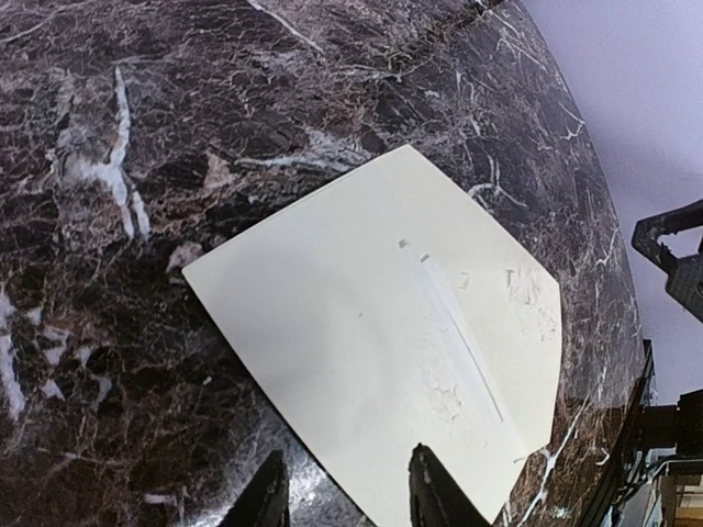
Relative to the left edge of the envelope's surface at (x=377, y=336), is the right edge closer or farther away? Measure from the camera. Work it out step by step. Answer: Normal (right, down, forward): [0.56, -0.17, -0.81]
Result: Farther away
